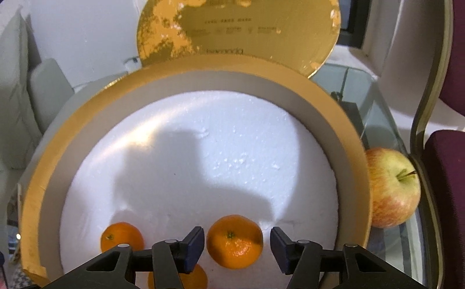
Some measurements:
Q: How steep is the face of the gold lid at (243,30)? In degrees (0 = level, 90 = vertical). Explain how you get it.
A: Normal (right, down, forward): x=-0.22, y=0.04, z=-0.97
Up: x=-0.12, y=-0.64, z=-0.76
Result: 42 degrees
